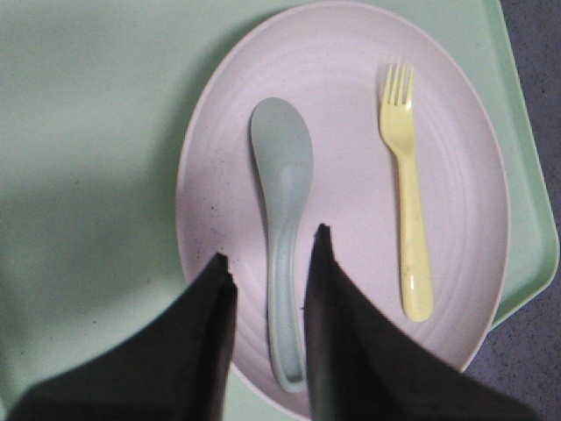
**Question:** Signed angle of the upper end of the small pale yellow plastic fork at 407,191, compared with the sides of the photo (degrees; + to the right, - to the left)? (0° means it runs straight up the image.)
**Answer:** -7

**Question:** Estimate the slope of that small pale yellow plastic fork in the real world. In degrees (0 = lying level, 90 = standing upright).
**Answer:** 2°

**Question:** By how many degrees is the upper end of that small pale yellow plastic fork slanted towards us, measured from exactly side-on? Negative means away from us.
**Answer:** -2

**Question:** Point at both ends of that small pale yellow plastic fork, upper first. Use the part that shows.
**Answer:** 392,65 and 424,320

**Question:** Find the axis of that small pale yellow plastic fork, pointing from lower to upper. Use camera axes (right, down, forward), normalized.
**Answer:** [-0.10, -0.99, 0.03]

